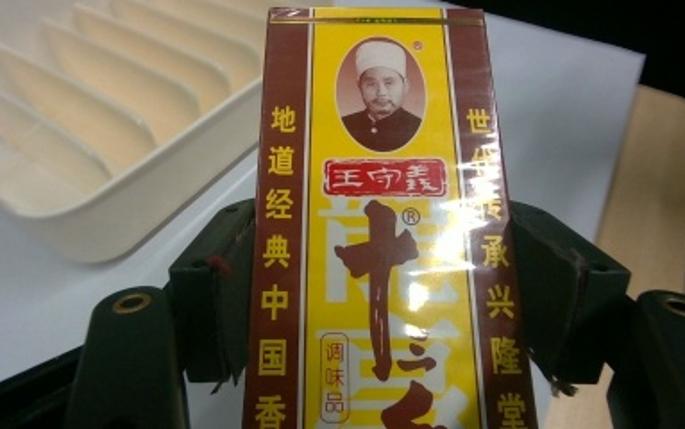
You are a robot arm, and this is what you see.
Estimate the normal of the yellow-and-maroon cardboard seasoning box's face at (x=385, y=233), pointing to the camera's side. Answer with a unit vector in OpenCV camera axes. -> x=0.02, y=-0.30, z=-0.95
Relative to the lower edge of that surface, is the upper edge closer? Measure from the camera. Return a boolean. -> false
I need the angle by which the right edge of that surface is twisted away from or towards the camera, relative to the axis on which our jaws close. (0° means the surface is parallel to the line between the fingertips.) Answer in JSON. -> {"direction": "away", "degrees": 1}
